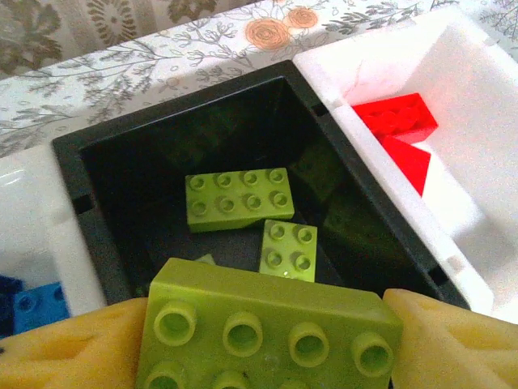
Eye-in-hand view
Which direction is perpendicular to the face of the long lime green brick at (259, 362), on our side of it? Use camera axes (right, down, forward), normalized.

[0.01, 0.08, -1.00]

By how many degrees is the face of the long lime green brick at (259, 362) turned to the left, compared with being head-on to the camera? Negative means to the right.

-1

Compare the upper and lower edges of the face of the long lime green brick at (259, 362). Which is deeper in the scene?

The lower edge.

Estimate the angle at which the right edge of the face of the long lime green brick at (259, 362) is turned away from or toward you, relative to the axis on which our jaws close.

Away from me by 2°.

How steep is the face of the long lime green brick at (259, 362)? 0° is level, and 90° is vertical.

29°.

